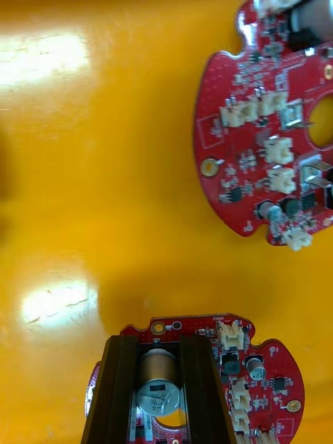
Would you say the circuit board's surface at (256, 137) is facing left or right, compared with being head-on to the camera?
Right

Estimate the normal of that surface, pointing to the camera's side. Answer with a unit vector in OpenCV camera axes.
(0.30, 0.36, -0.88)

